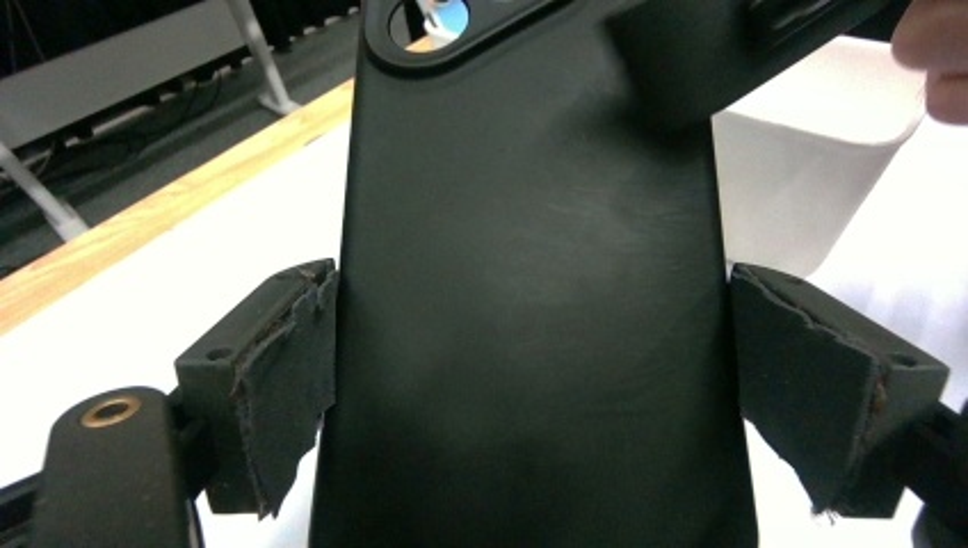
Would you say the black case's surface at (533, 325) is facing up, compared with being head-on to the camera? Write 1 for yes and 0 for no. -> 1
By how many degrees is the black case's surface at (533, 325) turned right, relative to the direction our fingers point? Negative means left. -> 0
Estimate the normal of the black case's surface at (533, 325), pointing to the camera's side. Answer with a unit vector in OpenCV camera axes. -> (0.00, -0.25, -0.97)
